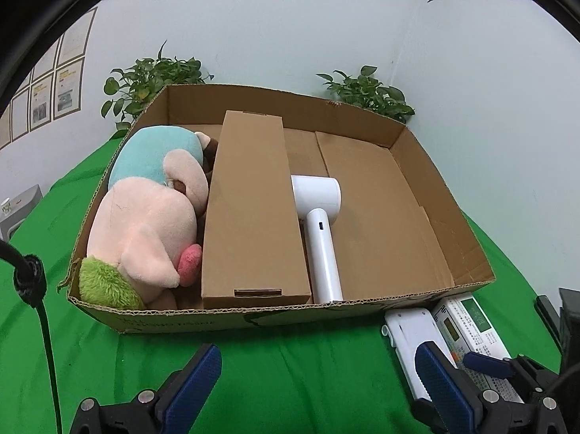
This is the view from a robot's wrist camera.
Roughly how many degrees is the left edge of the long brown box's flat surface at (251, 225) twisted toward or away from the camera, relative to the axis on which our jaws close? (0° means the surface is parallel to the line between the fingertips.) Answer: 20 degrees toward the camera
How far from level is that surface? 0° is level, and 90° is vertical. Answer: 17 degrees
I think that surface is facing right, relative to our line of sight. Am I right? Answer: Yep
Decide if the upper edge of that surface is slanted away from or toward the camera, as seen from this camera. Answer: Away from the camera
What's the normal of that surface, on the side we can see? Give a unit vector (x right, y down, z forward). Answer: [0.27, -0.63, -0.73]
